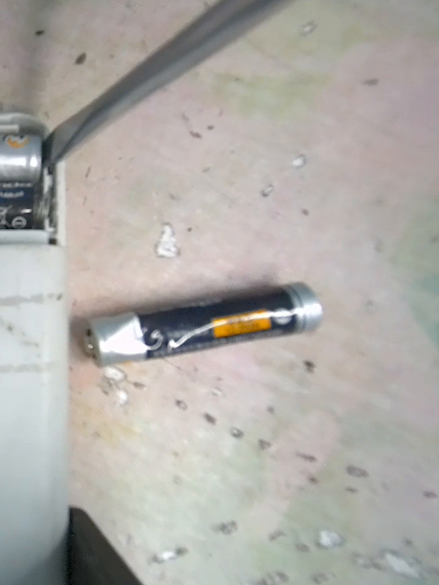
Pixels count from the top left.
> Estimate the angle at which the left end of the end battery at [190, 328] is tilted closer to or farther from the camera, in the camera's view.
Closer by 21°.
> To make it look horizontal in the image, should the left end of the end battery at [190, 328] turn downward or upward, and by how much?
Turn it up by 11°.
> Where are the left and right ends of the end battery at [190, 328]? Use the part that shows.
[86, 348] and [320, 303]
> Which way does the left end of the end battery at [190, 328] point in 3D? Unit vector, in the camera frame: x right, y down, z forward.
[-0.89, 0.21, -0.40]
